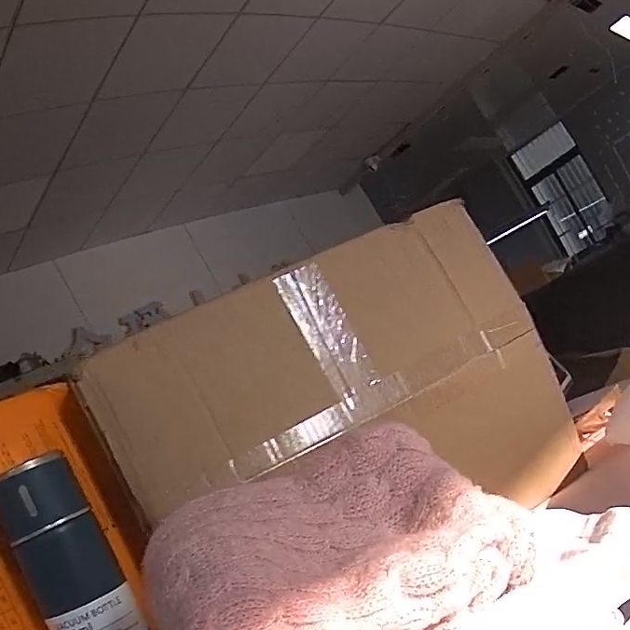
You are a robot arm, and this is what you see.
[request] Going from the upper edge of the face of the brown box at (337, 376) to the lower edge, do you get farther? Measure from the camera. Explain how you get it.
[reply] Normal (right, down, forward): x=0.30, y=-0.36, z=-0.88
Result: no
